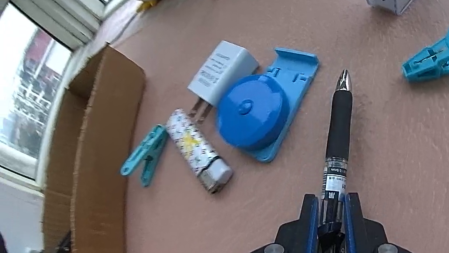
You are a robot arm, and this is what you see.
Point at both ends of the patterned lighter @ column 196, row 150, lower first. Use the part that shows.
column 223, row 187 and column 171, row 113
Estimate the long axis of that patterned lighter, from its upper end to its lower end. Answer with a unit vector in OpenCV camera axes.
(0.51, 0.55, -0.66)
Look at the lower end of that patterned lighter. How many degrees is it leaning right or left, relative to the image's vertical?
35° right
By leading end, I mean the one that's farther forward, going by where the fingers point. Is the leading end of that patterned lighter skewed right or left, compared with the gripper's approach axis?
left
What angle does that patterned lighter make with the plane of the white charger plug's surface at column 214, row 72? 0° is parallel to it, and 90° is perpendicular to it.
0°
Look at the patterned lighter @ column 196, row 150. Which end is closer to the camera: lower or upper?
the lower end
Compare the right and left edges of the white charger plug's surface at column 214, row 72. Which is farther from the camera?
the left edge
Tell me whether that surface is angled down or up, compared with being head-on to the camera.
up
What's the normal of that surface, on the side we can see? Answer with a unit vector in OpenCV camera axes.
(-0.58, -0.35, -0.74)
